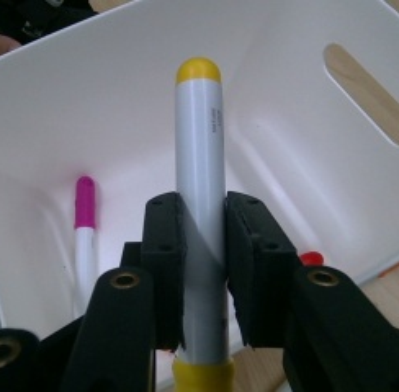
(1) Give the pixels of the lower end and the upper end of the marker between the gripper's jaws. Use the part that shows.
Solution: x=208, y=371 and x=198, y=58
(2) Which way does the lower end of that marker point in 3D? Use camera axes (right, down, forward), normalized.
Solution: x=0.03, y=0.98, z=-0.17
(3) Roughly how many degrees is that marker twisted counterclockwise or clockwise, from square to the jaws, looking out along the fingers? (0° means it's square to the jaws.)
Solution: 1 degree CCW
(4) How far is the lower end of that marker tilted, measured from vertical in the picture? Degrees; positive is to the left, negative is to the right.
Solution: -2
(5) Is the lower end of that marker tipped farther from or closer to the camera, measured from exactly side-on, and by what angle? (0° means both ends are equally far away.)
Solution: 9 degrees closer
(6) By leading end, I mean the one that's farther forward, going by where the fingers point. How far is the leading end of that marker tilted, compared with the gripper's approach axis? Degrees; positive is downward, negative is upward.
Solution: -62
